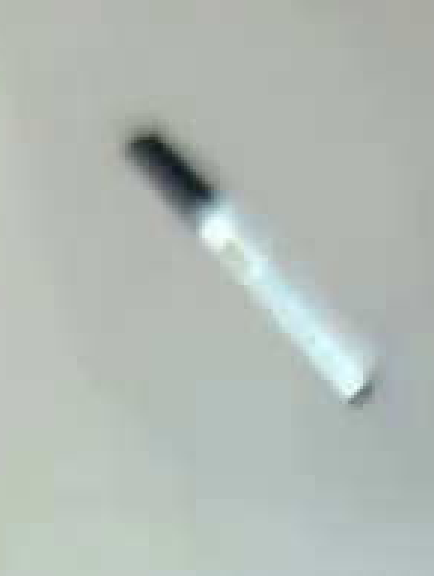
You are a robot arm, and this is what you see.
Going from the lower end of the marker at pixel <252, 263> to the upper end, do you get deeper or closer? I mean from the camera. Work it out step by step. Ends: upper <135, 134>; lower <365, 396>
Axis, lower to upper (right, down, forward): [-0.60, -0.72, 0.35]
Result: deeper
